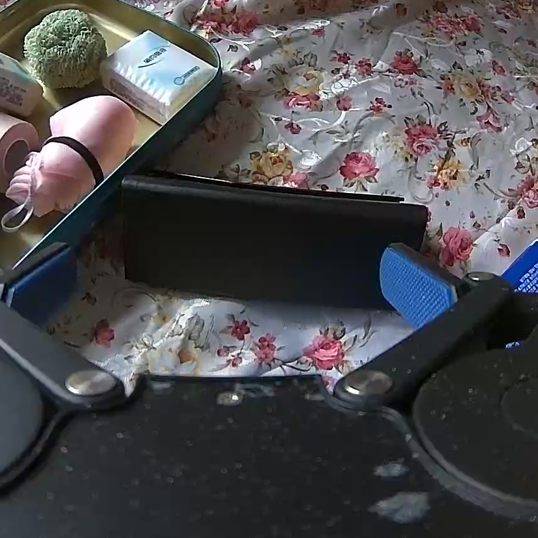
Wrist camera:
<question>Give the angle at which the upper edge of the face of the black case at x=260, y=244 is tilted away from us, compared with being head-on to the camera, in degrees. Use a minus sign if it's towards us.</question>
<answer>-26</answer>
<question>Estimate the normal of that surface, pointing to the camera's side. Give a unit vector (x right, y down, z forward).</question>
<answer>(-0.05, 0.48, -0.88)</answer>
